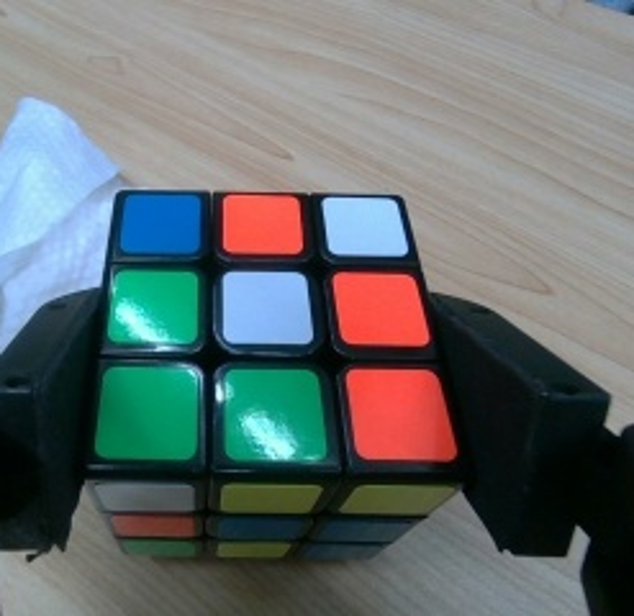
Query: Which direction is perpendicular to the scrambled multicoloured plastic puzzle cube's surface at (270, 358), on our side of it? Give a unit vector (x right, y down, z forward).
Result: x=0.16, y=-0.58, z=-0.80
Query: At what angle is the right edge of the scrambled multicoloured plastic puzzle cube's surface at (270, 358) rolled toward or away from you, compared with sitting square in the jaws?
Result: 0°
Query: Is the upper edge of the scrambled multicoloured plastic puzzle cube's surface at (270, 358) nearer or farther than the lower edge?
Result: farther
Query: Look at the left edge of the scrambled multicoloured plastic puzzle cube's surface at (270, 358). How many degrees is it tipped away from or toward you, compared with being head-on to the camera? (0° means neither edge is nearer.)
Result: 7° toward me
